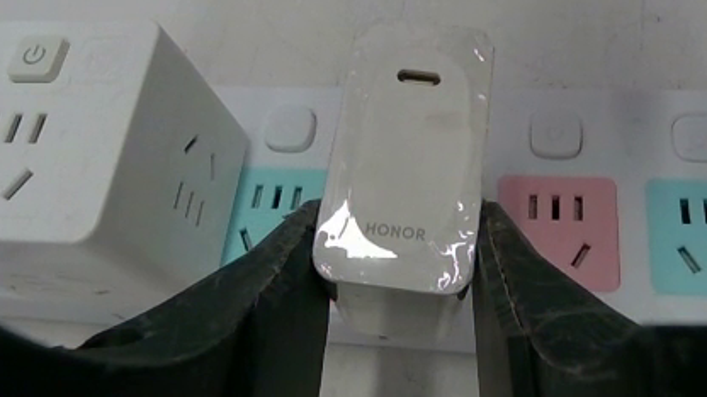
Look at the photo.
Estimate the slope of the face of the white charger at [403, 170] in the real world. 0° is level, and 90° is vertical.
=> 8°.
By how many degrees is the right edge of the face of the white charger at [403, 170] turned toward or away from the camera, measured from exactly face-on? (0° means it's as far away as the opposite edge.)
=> 3° toward the camera.
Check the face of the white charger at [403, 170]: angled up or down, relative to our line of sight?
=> Up.
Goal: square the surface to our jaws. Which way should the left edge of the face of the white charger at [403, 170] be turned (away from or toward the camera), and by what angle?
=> 0°.
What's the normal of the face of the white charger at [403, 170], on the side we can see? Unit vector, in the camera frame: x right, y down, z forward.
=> [-0.12, -0.35, -0.93]
